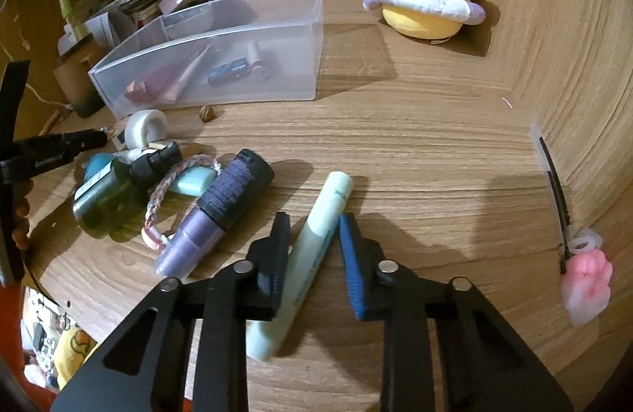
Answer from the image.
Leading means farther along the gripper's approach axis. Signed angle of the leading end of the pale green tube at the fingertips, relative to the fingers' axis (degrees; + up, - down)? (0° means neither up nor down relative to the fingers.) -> 39
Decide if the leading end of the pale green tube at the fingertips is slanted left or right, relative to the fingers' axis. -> Right
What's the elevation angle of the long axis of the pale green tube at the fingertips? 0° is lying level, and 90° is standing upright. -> 2 degrees
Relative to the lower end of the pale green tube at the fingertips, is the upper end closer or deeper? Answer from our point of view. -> Deeper
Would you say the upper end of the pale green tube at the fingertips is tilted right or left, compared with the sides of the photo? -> Right
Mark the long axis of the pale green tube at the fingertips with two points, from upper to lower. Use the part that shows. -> [341, 171] and [260, 362]
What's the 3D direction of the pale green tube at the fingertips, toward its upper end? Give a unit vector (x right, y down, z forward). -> x=0.35, y=-0.84, z=0.40
